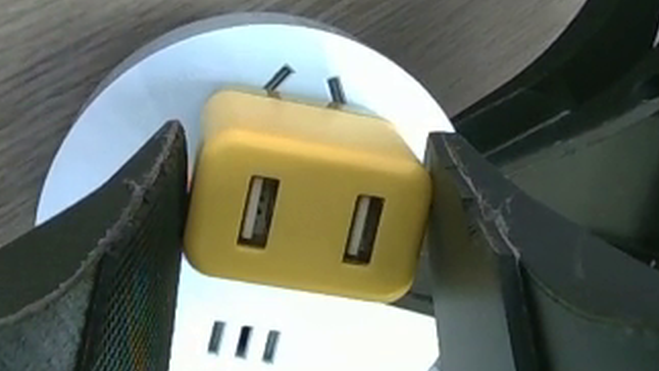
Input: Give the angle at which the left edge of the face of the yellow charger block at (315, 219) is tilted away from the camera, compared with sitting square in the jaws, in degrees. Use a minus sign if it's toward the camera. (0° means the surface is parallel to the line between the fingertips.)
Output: -4
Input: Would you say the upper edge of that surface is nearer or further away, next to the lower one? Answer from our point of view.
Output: Nearer.
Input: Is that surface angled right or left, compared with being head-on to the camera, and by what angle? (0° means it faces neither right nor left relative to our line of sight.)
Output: 4° right.
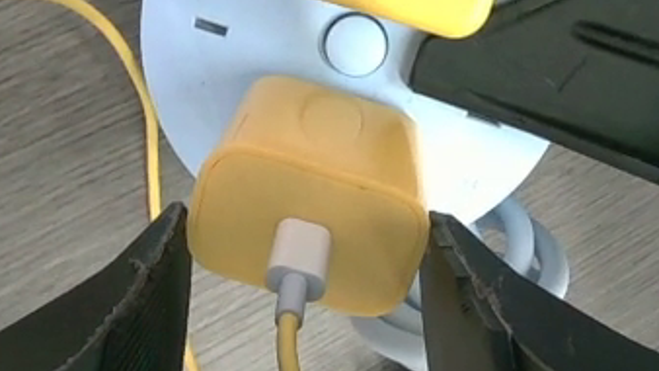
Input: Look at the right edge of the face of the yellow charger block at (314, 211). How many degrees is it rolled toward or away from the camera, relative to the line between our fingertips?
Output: 3° toward the camera.
